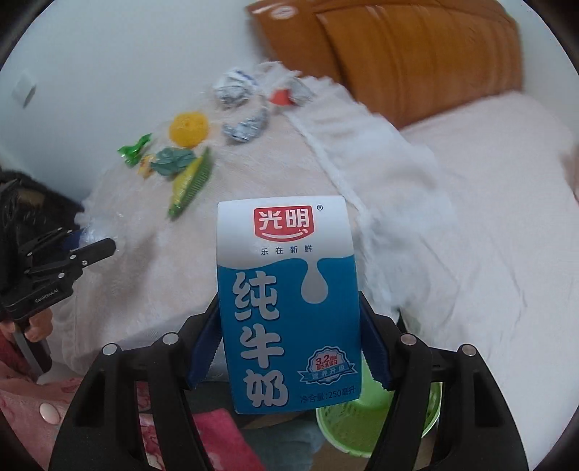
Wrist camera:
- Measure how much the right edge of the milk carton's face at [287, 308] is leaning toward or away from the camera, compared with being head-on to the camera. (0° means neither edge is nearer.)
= Away by 4°.
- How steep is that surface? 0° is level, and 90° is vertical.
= 28°.
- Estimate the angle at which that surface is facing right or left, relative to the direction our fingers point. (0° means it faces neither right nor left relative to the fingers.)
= Right by 4°.
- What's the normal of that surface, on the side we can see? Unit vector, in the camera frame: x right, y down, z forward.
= [0.07, -0.21, -0.97]
